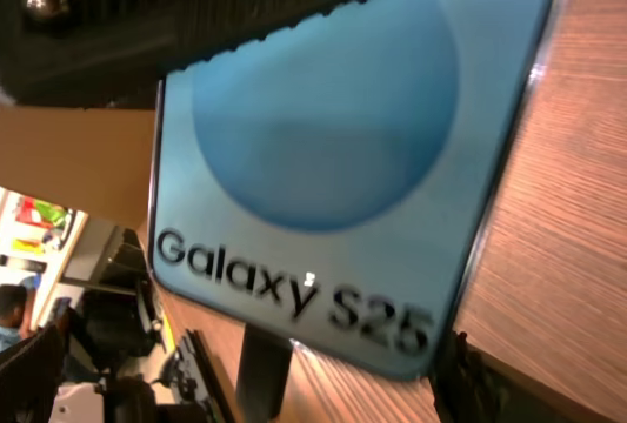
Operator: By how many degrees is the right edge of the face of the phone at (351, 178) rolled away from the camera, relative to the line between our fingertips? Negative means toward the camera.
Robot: -27
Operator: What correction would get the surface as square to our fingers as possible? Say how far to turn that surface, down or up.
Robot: turn it 11° down
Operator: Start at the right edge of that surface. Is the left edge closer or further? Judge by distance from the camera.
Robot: further
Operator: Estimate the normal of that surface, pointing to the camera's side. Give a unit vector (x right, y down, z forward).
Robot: (-0.30, 0.21, -0.93)
